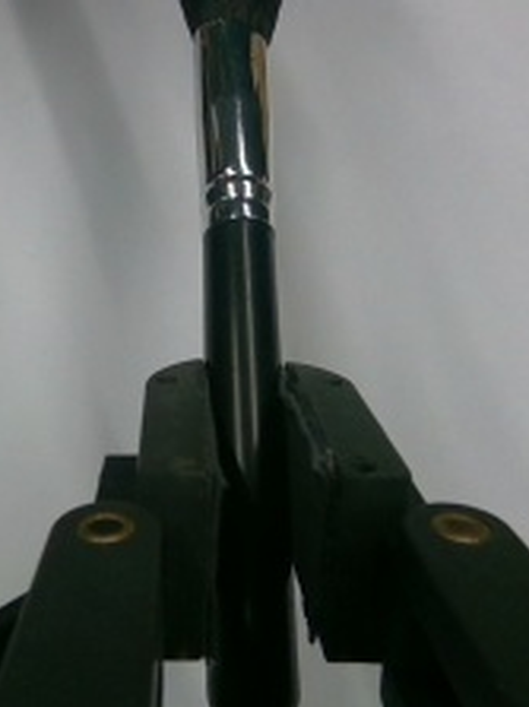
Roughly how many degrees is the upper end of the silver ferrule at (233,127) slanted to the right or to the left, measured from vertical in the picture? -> 1 degree to the left
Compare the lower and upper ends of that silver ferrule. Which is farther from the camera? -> The upper end
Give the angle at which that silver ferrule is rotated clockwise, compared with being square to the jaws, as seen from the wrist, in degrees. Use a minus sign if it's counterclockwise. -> 0
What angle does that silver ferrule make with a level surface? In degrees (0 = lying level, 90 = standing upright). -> 6 degrees
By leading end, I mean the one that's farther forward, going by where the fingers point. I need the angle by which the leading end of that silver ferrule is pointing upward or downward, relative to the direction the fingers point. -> 56 degrees upward
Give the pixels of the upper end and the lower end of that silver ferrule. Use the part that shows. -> (230,21) and (235,224)
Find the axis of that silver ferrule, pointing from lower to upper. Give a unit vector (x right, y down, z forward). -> (-0.03, -0.95, 0.31)
